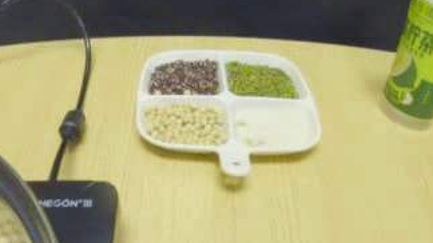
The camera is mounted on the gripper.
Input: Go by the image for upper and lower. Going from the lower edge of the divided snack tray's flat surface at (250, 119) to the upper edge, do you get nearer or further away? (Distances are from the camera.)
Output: further away
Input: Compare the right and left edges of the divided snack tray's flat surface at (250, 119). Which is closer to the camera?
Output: left
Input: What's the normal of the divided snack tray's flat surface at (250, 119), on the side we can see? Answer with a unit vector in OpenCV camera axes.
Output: (0.07, -0.75, -0.65)
